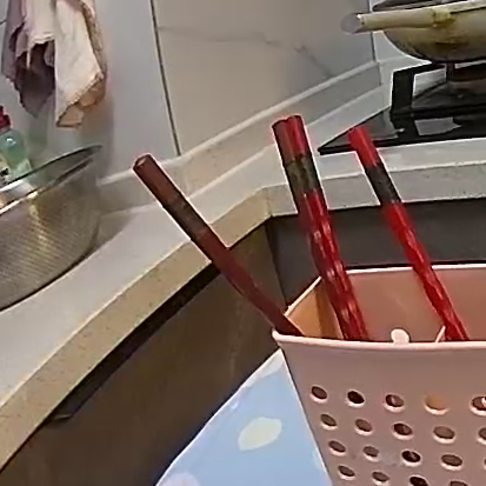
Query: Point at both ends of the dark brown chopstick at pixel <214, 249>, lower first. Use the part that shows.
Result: <296, 338> and <138, 158>
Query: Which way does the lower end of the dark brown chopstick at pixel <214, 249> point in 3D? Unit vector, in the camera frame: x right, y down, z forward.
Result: x=0.65, y=0.69, z=0.32
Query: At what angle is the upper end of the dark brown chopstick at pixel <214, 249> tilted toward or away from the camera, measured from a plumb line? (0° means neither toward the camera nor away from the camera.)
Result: 3° toward
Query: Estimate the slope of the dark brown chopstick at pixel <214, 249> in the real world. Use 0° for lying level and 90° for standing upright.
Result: 66°
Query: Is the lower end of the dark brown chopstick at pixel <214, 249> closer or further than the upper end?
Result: further
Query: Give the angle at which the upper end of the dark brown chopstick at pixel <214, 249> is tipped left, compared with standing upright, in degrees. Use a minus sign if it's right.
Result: 24
